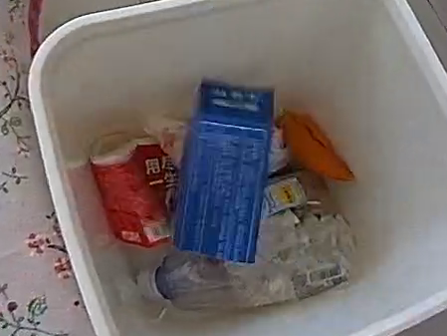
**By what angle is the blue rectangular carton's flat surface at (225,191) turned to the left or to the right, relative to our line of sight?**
Left by 7°

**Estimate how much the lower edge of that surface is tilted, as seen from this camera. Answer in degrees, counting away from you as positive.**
7

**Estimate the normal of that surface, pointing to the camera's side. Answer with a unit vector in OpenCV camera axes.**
[-0.12, 0.08, -0.99]

